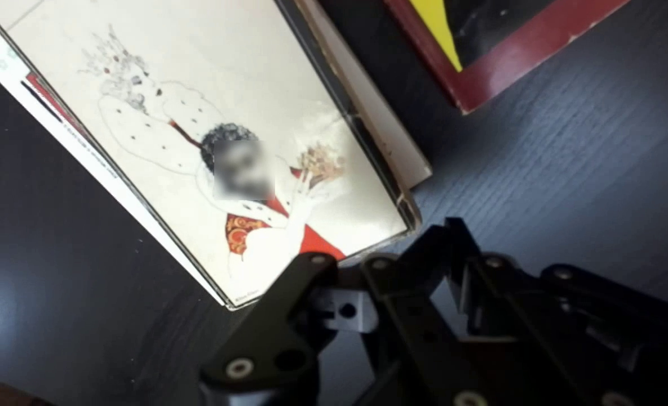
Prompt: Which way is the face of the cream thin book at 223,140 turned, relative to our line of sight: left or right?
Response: left

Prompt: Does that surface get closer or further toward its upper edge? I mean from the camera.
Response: closer

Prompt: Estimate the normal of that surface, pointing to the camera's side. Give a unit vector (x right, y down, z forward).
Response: x=-0.16, y=0.40, z=-0.90

